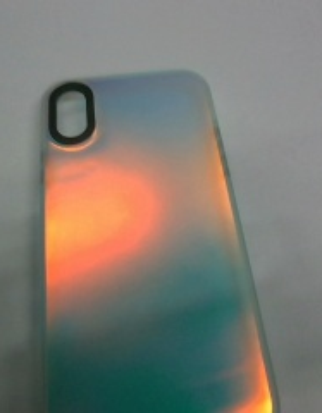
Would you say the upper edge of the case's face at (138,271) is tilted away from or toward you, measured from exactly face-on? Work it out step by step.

Normal (right, down, forward): [0.09, -0.39, -0.92]
Result: Away

